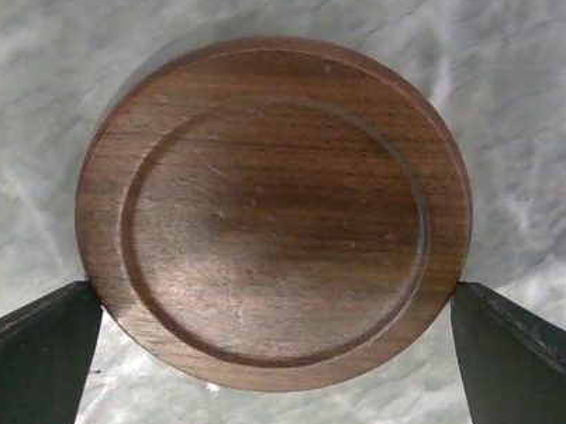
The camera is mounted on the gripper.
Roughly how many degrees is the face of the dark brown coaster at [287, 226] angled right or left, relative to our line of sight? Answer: Left by 1°
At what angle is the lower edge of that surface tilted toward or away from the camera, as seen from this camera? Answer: Away by 24°
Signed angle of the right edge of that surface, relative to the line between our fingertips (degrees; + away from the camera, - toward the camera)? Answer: 0
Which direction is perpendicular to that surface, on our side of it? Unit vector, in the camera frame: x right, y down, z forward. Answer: [-0.03, 0.39, -0.92]
